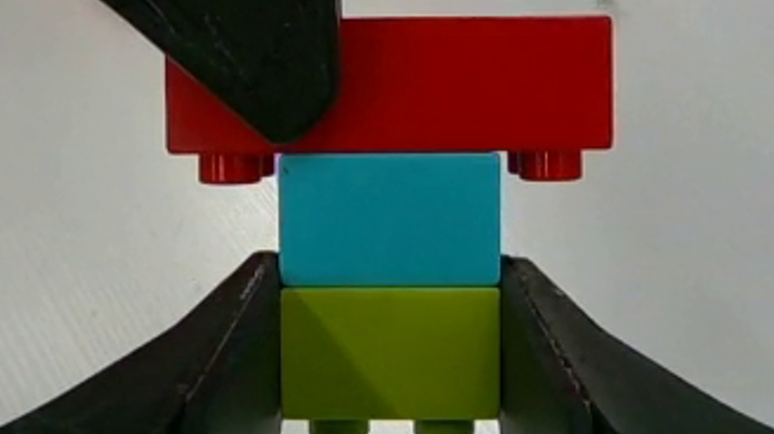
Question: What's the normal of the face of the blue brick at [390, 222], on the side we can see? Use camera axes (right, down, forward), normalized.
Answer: x=-0.05, y=0.16, z=-0.99

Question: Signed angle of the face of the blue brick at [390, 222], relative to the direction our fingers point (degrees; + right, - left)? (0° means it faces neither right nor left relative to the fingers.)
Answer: -2

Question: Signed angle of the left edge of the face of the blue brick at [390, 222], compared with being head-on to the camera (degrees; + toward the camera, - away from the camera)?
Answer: -3

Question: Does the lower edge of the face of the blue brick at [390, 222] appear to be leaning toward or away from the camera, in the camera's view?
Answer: Away.

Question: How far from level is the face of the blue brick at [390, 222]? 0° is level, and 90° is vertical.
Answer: 36°.

